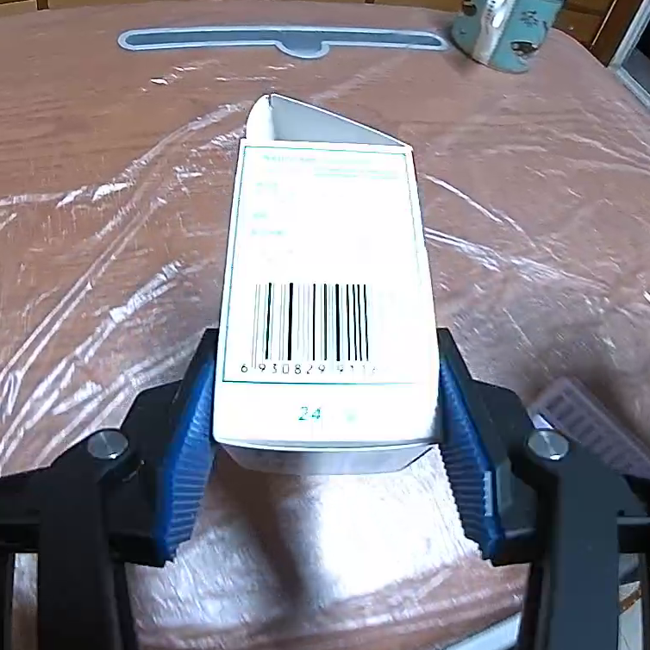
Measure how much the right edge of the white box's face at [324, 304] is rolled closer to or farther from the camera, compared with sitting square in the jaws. 4° farther from the camera
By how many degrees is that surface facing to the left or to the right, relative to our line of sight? 5° to the right
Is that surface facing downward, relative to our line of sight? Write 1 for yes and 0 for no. 0
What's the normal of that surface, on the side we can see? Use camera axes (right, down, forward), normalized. [0.09, -0.37, -0.92]
